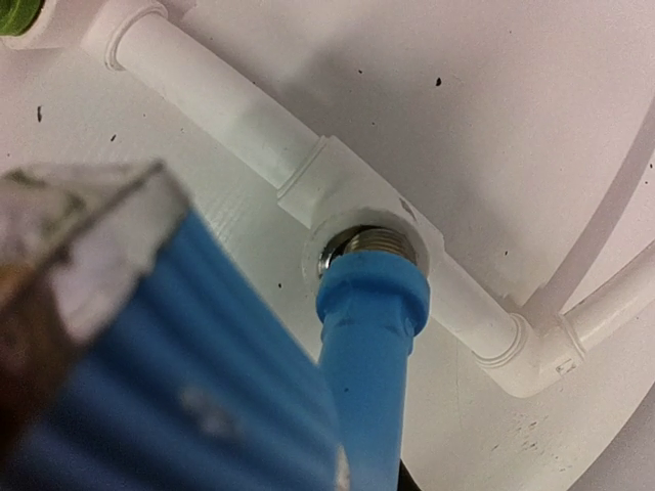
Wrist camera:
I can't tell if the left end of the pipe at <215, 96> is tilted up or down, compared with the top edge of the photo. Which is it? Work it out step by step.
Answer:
Ends: left <126, 30>; right <301, 165>
Result: up
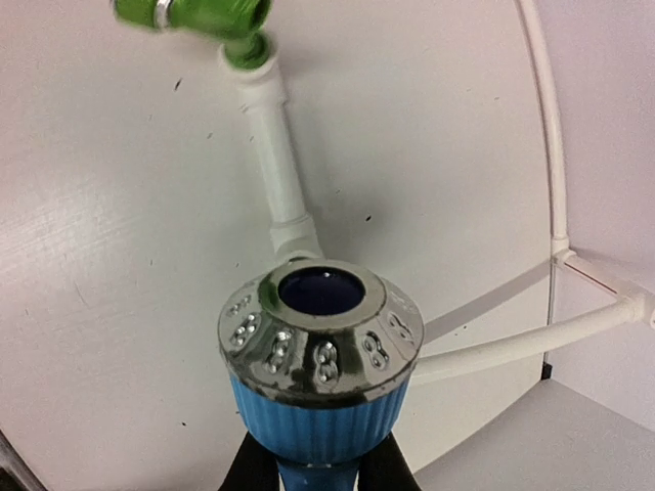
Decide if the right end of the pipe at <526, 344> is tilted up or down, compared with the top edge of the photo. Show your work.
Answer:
Ends: right <640, 304>; left <409, 373>
Result: up
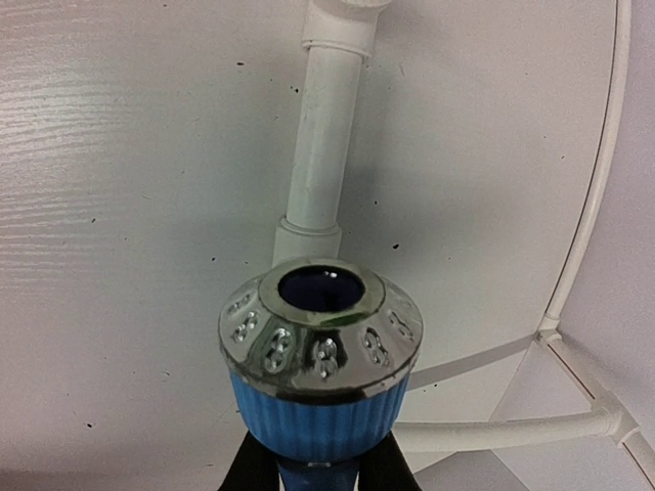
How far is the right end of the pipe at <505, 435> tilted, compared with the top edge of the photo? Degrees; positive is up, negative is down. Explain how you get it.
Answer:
Ends: right <616, 416>; left <393, 440>
Result: 6
